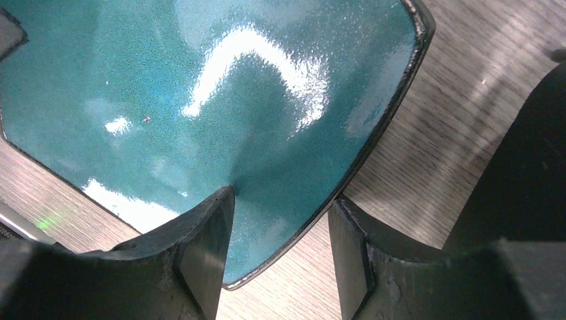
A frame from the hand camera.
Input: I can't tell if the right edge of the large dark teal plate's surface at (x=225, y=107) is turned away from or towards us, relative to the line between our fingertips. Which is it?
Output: Towards
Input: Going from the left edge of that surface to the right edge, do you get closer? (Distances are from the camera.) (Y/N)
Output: Y
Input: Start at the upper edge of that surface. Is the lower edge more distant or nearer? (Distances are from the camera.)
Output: More distant
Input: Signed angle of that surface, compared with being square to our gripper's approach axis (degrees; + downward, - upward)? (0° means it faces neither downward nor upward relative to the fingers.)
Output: -28
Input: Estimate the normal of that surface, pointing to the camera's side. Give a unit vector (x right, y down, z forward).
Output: x=-0.28, y=0.37, z=-0.89
